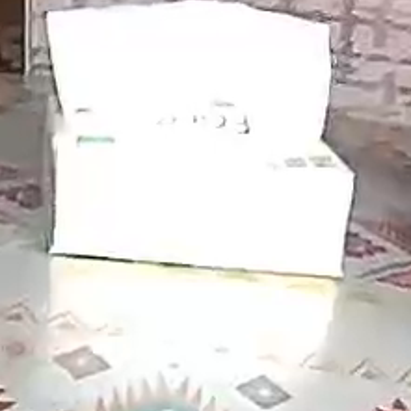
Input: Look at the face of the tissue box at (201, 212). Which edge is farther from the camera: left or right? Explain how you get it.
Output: Normal (right, down, forward): (0.19, 0.33, -0.92)
Result: right
